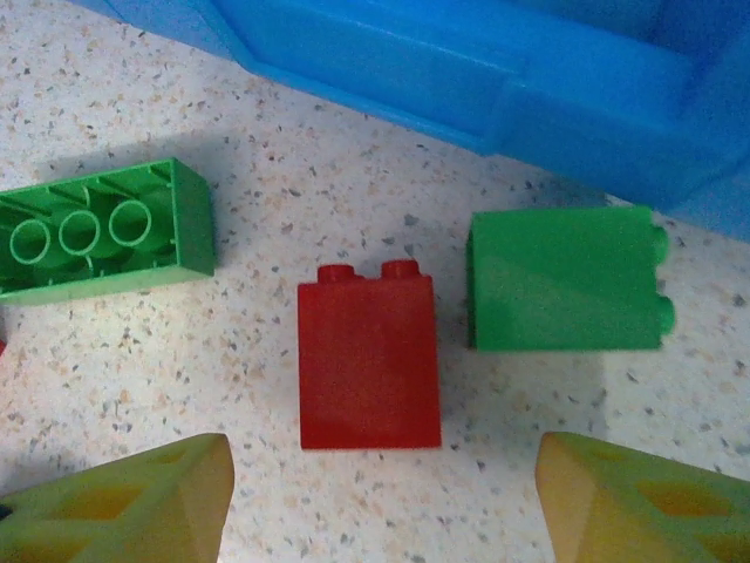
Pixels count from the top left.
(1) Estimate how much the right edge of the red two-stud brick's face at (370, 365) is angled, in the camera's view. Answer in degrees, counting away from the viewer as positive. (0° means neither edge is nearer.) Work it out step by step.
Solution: Normal (right, down, forward): x=-0.16, y=-0.13, z=-0.98
Result: -10
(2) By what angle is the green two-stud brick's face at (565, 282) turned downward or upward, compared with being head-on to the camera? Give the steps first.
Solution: Normal (right, down, forward): x=-0.15, y=-0.13, z=-0.98
Result: Upward by 7 deg.
